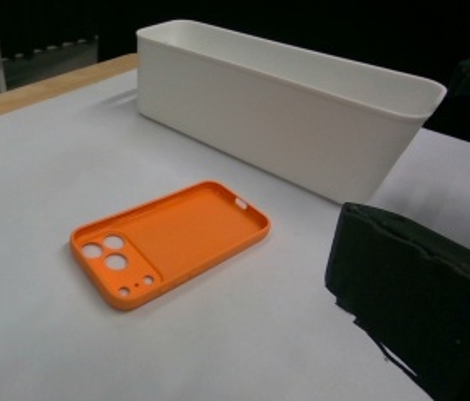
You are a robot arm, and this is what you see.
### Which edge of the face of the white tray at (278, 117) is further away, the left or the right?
Left.

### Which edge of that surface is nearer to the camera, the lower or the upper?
Upper.

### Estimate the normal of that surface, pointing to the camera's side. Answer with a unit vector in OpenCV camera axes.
x=-0.49, y=0.49, z=-0.72

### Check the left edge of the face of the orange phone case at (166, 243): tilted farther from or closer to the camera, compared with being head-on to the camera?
Closer.

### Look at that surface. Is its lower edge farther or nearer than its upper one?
Nearer.

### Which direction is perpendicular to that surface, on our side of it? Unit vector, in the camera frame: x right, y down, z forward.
x=0.24, y=-0.76, z=-0.60

